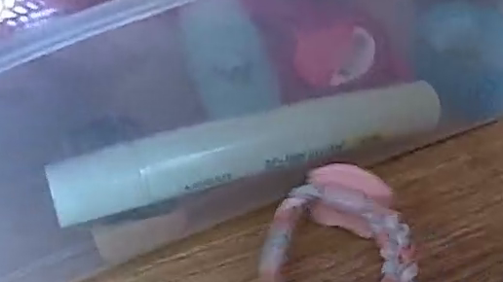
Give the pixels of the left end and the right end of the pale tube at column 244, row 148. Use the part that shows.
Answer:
column 52, row 201 and column 439, row 104
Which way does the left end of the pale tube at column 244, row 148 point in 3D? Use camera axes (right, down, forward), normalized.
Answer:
[-0.91, 0.22, -0.36]
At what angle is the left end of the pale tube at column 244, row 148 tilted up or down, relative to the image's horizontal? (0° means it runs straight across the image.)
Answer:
14 degrees down
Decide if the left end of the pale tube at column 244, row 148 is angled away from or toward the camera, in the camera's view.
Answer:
toward
